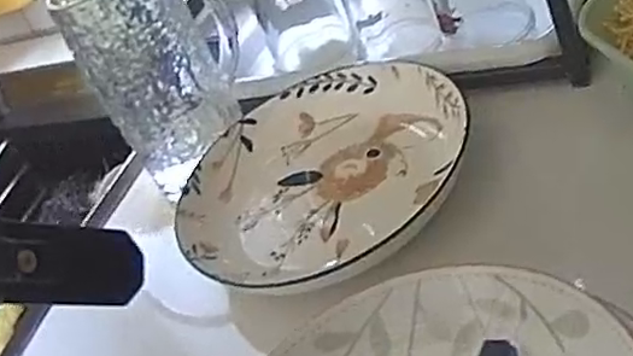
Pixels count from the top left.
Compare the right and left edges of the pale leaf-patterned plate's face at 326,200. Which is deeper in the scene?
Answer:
Left
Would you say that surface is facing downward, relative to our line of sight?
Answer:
Nope
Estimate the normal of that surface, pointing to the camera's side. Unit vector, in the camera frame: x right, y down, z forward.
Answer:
(-0.41, -0.72, -0.56)
